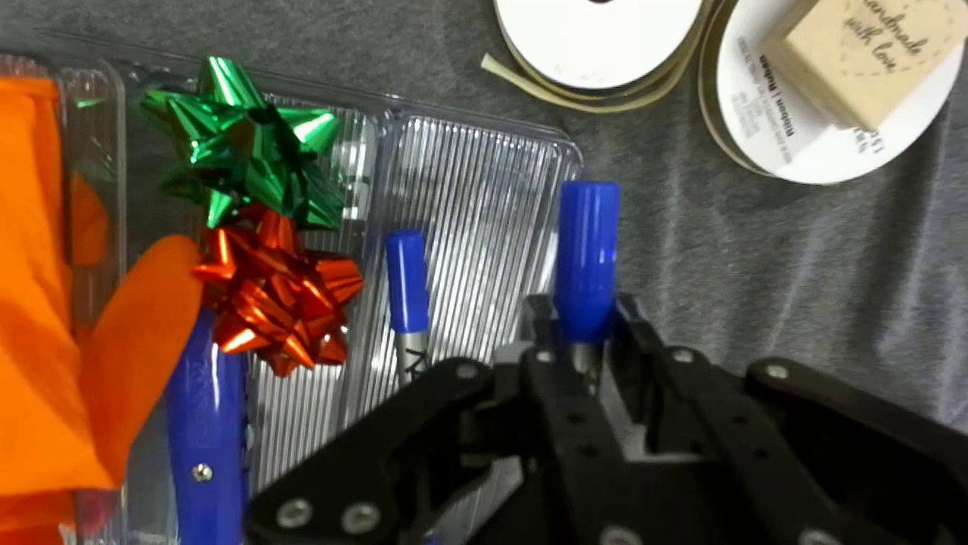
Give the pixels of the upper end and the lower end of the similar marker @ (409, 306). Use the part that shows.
(404, 230) and (413, 383)
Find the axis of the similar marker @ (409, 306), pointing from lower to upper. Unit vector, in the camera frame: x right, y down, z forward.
x=0.00, y=-0.92, z=-0.39
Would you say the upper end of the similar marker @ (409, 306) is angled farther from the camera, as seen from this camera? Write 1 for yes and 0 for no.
0
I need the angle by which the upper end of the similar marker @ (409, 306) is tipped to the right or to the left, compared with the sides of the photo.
3 degrees to the left
